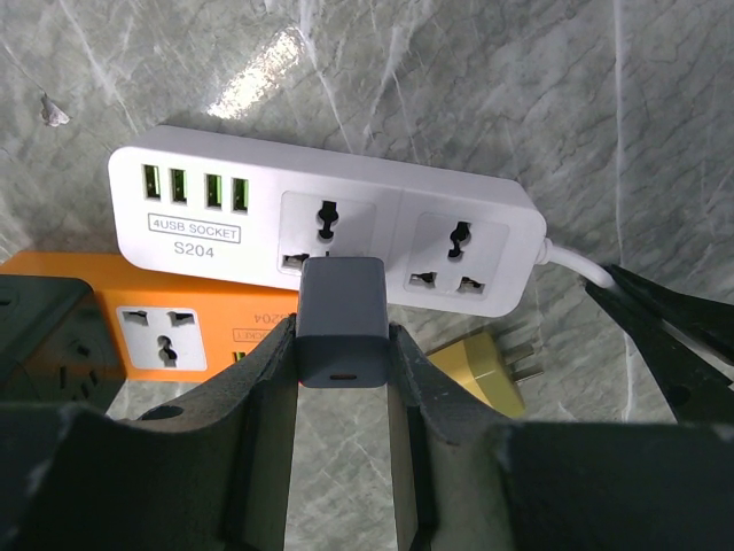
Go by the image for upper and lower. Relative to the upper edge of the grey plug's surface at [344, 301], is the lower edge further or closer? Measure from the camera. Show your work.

Normal (right, down, forward): x=0.06, y=-0.74, z=-0.67
Result: Closer

